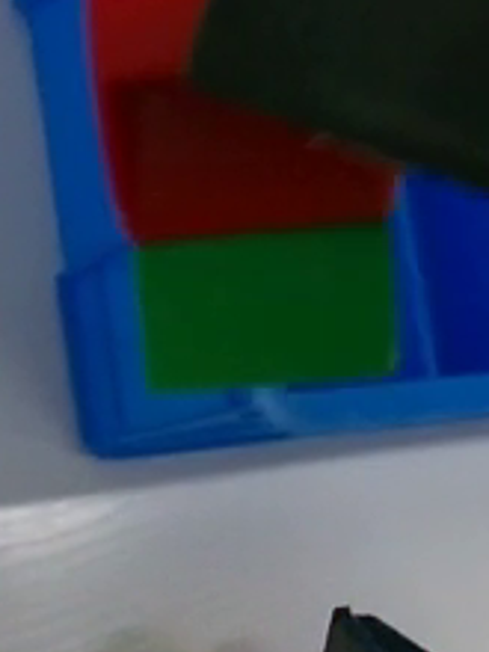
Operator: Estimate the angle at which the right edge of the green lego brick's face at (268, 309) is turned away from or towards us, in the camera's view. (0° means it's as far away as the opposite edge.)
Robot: 0°
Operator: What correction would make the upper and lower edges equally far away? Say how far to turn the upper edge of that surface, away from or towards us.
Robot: turn it 7° away from us
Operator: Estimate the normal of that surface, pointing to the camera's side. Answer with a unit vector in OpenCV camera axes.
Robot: [-0.02, 0.13, -0.99]
